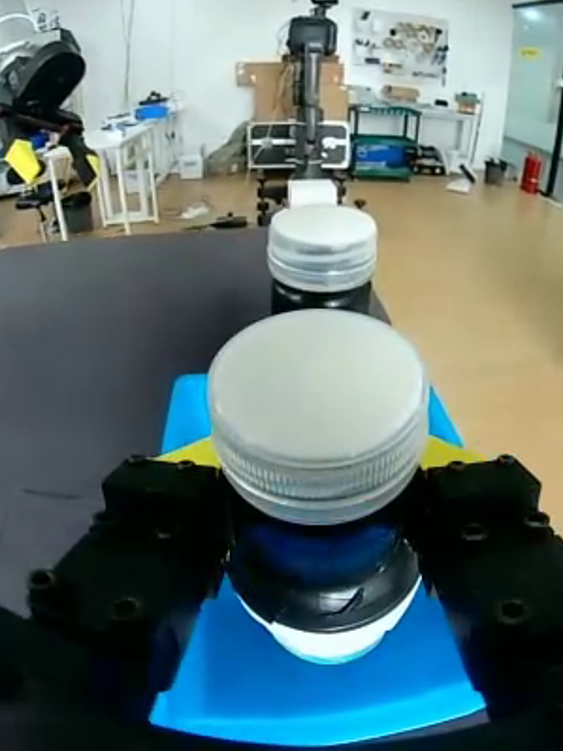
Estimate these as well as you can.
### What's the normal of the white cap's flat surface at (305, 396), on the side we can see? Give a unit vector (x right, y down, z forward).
[-0.08, -0.66, -0.75]

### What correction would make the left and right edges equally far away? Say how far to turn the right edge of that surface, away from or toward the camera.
Turn it away from the camera by 3 deg.

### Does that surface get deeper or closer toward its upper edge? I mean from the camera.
Deeper.

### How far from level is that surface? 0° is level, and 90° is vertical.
7 deg.

